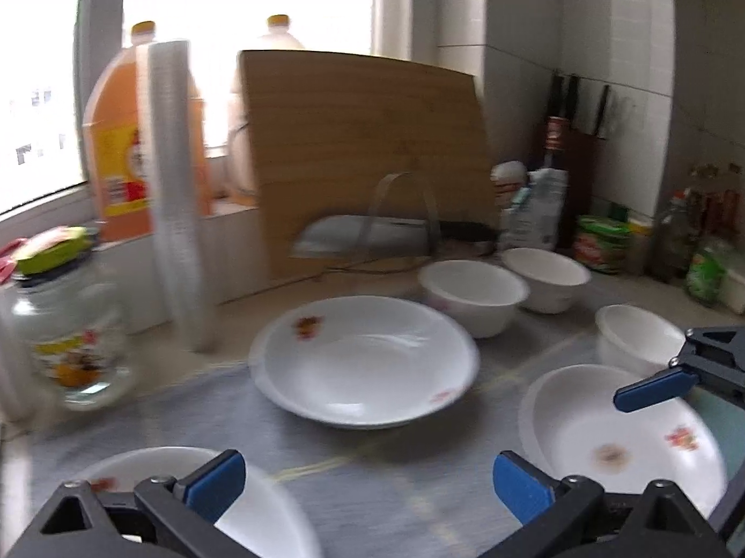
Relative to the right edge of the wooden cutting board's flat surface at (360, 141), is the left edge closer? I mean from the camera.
yes
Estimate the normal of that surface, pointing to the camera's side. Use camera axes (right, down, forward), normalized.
(0.56, 0.04, -0.83)
